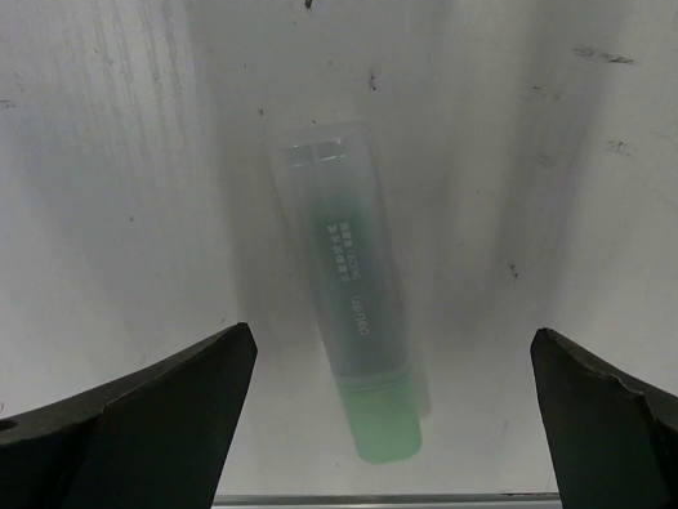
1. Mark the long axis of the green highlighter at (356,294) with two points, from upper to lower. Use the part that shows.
(315,128) and (398,460)
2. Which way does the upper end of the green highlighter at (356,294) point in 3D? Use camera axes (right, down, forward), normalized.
(-0.22, -0.89, -0.40)
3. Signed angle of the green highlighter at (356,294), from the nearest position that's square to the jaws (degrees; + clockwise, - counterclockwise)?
-10
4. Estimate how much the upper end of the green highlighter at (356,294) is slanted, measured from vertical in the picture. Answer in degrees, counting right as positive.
-14
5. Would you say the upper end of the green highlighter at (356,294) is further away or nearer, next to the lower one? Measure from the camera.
Nearer
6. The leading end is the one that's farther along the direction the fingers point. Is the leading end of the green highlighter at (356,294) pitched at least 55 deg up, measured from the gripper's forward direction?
Yes
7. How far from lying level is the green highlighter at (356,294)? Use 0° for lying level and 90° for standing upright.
10 deg
